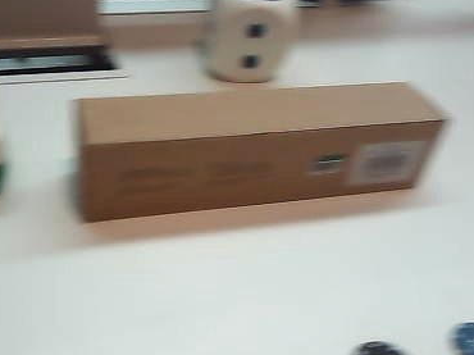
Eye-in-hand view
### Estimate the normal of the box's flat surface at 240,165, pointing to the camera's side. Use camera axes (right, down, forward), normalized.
[0.32, 0.56, -0.76]

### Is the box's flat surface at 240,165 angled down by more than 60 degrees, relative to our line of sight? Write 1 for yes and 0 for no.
0

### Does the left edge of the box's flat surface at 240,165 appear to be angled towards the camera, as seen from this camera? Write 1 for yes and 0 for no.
1

